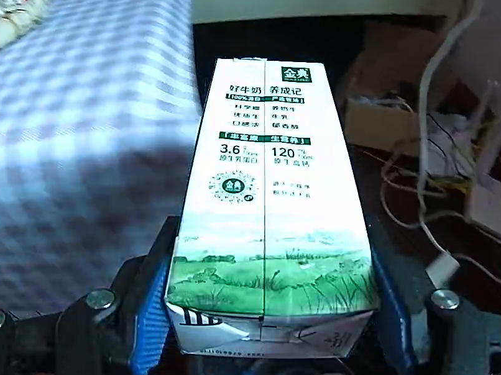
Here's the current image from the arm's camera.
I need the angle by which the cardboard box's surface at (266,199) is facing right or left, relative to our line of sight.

Right by 4 degrees.

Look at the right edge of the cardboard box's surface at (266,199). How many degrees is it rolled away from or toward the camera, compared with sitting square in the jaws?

Away by 3 degrees.

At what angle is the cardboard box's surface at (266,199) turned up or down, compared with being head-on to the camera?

Up by 44 degrees.

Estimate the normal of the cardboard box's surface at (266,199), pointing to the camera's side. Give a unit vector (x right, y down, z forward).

(0.02, -0.71, -0.70)

